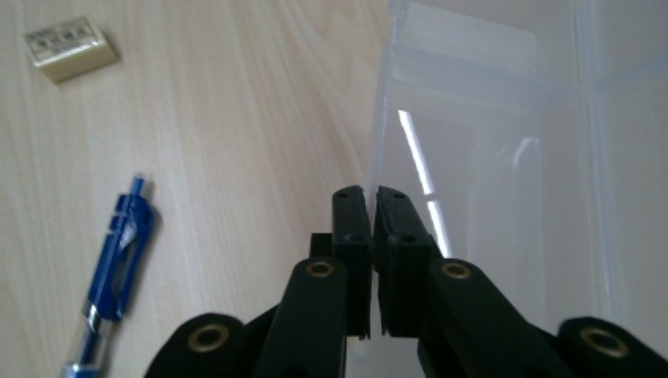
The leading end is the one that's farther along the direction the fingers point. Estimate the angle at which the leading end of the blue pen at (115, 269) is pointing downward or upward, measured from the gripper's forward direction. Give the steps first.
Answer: Ends: upper (144, 179); lower (81, 377)
Axis, lower to upper (right, down, forward): [0.11, -0.94, 0.33]
Fingers: [-0.01, -0.31, 0.95]
Result: 53° up.
